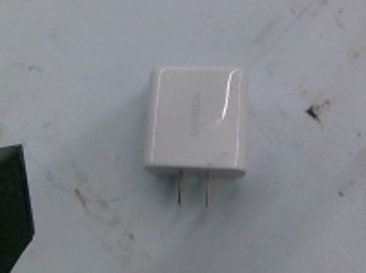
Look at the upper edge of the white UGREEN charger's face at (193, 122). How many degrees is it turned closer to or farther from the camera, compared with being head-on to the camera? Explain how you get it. Normal (right, down, forward): [-0.10, -0.26, -0.96]
Result: farther by 17 deg
